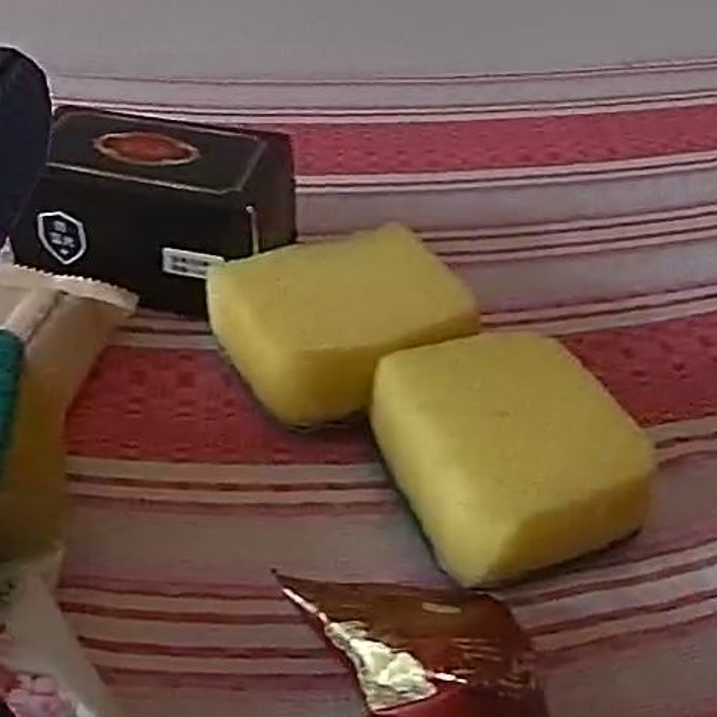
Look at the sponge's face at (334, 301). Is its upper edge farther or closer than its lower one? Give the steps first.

Normal (right, down, forward): (0.01, -0.74, -0.67)
Result: farther

